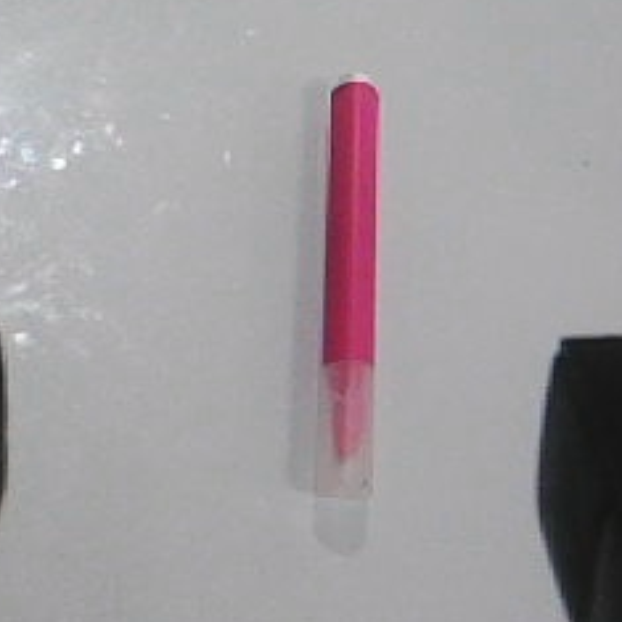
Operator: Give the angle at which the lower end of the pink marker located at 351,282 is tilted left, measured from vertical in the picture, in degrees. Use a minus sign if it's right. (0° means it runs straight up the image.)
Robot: 1
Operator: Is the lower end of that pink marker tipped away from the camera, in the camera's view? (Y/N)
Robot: N
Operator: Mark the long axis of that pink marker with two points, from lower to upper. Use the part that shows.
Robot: 347,496 and 355,77
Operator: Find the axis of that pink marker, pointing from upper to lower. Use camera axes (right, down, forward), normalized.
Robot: (-0.03, 0.94, -0.34)
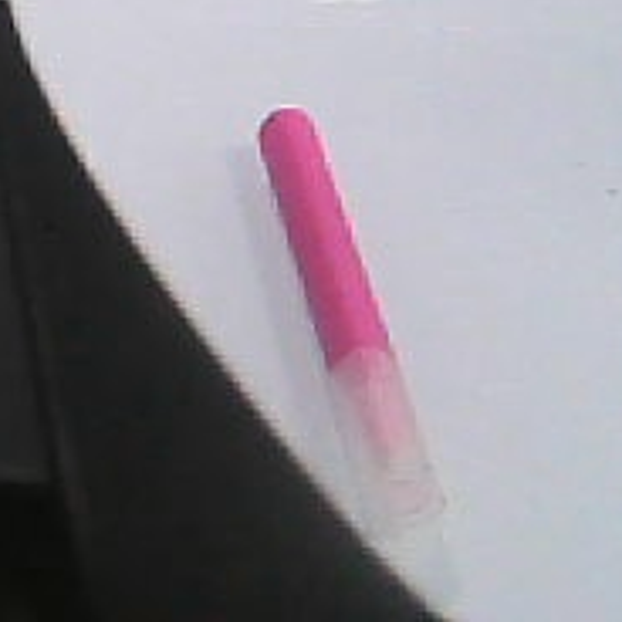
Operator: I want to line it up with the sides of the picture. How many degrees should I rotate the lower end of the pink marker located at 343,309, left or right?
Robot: turn it left by 18 degrees
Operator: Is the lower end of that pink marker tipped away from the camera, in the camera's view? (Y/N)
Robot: N
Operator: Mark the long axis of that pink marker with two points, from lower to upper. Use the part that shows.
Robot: 415,527 and 277,110
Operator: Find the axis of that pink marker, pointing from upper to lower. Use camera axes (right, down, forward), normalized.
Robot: (0.17, 0.66, -0.73)
